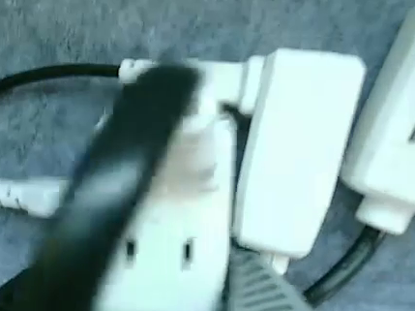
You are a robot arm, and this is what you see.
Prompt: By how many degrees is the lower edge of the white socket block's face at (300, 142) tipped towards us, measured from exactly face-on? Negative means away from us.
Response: -3

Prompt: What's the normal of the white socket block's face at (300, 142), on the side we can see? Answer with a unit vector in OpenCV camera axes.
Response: (-0.04, 0.07, -1.00)

